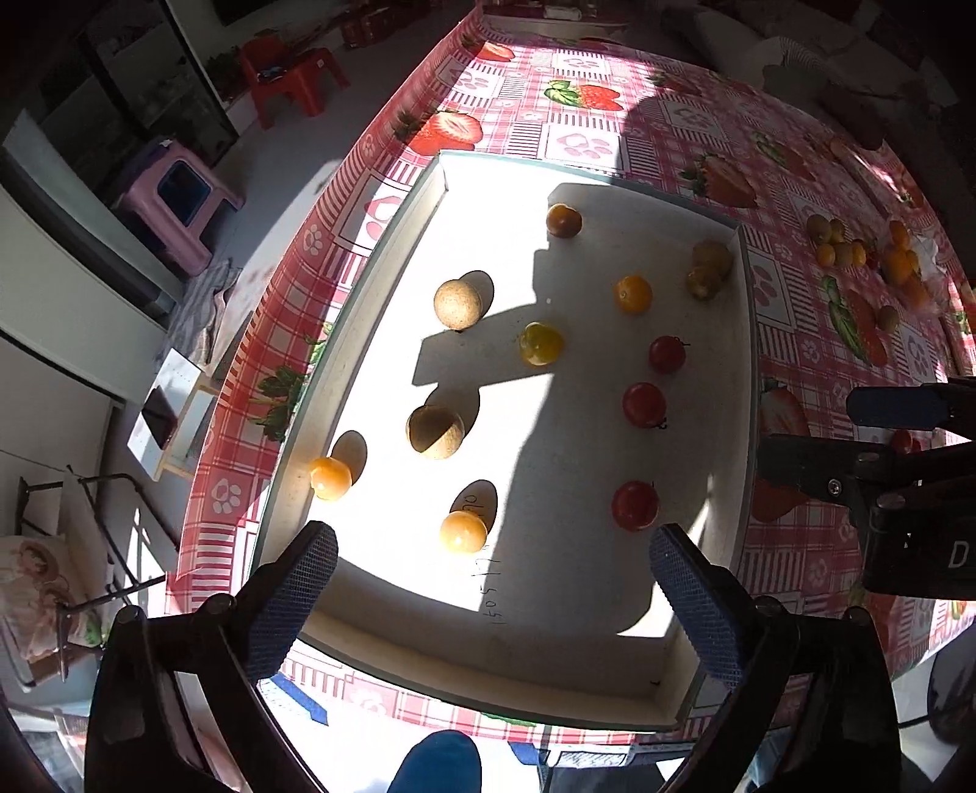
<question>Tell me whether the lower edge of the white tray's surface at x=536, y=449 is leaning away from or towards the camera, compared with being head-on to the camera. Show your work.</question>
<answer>Normal (right, down, forward): [-0.05, -0.33, -0.94]
Result: Towards.</answer>
